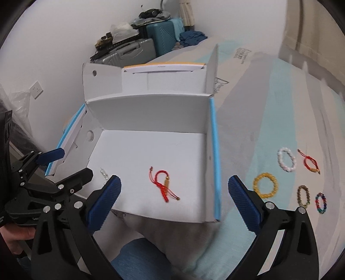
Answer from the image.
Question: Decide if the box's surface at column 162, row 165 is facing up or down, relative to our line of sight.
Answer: Up

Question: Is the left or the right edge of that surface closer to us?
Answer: Right

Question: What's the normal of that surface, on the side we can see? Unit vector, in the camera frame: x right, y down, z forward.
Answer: x=-0.11, y=-0.59, z=-0.80

